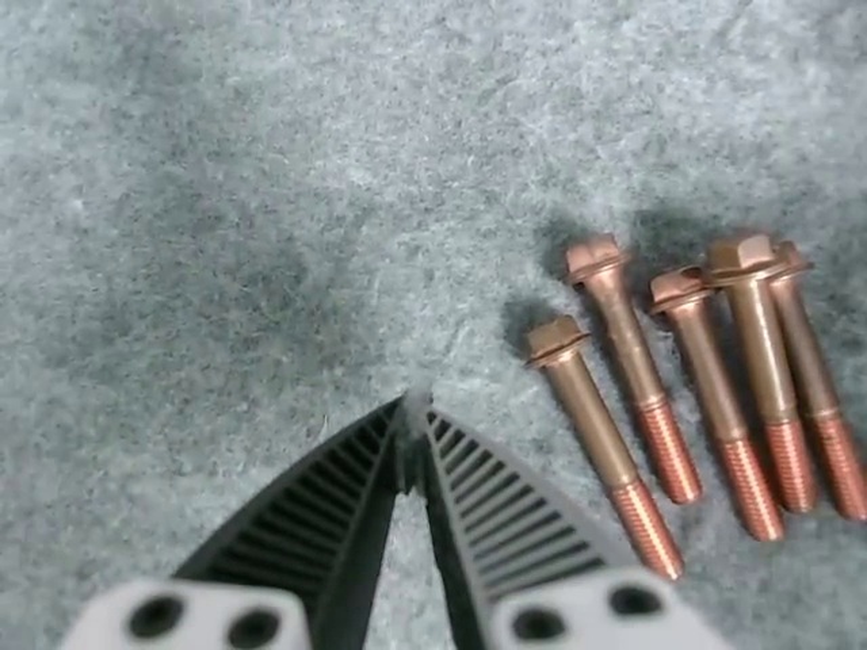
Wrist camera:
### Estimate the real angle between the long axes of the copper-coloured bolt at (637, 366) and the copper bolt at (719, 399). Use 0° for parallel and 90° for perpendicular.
2°

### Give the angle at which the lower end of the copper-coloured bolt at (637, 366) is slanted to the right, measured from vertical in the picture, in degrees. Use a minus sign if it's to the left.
21

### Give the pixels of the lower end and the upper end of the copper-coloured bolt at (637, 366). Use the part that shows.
(688, 502) and (589, 240)

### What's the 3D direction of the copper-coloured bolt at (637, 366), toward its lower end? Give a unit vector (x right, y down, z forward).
x=0.34, y=0.94, z=-0.05

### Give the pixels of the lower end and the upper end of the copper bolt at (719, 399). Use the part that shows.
(767, 541) and (675, 270)

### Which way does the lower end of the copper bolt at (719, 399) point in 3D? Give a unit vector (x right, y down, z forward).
x=0.31, y=0.95, z=-0.04

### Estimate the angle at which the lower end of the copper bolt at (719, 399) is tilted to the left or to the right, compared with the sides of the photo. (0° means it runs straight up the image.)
19° right

